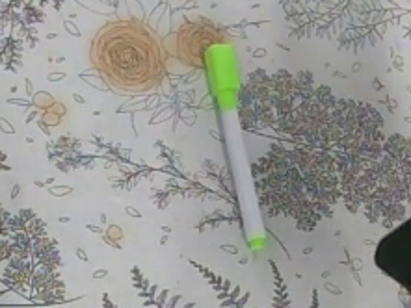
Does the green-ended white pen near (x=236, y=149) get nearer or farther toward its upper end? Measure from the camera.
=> farther
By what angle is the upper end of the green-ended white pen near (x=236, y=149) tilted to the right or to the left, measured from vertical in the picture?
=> 11° left
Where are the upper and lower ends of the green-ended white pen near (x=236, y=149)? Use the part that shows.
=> (x=215, y=44) and (x=256, y=251)
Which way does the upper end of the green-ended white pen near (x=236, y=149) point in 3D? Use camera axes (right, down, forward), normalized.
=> x=-0.18, y=-0.95, z=0.24
